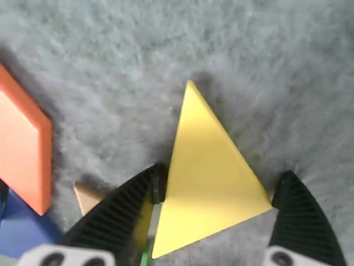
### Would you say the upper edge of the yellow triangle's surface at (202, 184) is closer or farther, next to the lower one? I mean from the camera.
Closer

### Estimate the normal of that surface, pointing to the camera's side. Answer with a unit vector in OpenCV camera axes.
[-0.12, 0.43, -0.90]

